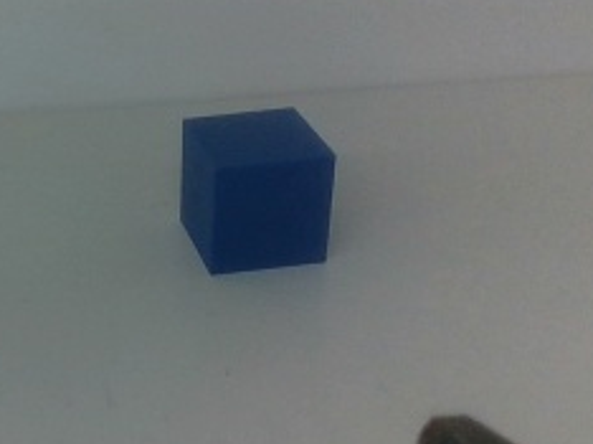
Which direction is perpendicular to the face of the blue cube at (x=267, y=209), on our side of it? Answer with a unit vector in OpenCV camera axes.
x=0.32, y=0.53, z=-0.78
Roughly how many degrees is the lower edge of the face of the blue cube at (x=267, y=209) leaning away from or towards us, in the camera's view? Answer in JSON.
{"direction": "away", "degrees": 33}
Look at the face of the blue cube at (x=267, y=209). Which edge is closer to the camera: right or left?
the left edge
